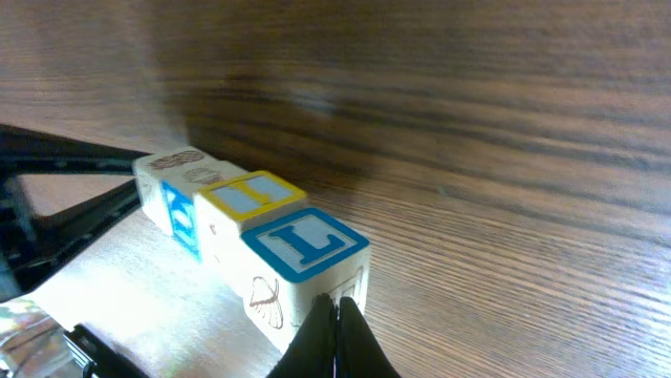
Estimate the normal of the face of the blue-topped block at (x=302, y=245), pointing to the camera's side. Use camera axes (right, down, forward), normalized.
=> [0.05, -0.87, -0.49]
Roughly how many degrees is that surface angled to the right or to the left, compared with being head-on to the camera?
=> 0 degrees
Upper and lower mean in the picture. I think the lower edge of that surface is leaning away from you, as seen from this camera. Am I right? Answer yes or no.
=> no
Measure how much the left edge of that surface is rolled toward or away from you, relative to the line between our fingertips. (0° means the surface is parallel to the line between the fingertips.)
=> 3 degrees toward
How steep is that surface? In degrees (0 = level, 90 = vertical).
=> 88 degrees
